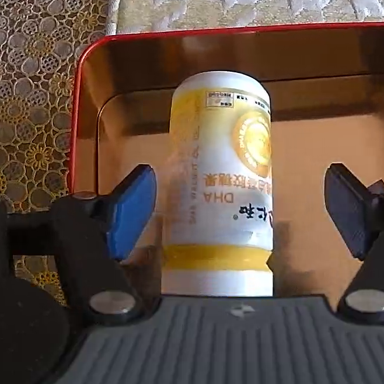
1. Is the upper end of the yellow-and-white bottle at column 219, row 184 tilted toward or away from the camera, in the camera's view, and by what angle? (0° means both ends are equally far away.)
Away from the camera by 16°.
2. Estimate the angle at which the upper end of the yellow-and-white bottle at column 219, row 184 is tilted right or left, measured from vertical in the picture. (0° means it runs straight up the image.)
Right by 4°.
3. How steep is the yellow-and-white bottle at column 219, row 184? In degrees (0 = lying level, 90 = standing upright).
1°.
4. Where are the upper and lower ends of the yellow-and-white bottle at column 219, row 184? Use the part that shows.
column 226, row 71 and column 212, row 296
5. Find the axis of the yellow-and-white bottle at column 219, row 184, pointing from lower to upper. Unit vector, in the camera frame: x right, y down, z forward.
(0.08, -0.97, 0.24)
